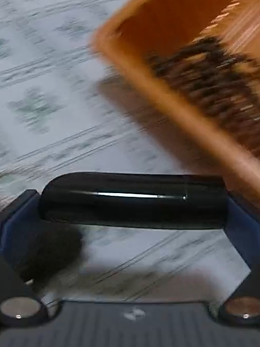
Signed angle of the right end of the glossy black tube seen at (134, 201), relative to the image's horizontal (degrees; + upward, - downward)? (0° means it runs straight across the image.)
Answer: -2
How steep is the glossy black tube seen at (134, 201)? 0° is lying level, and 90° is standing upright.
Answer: 7 degrees
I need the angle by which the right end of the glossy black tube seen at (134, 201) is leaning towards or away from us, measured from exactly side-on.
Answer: towards us by 4 degrees
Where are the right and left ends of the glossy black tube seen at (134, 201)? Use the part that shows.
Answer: (229, 203) and (39, 195)
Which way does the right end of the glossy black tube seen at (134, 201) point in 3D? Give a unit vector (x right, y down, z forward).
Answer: x=1.00, y=0.04, z=-0.07
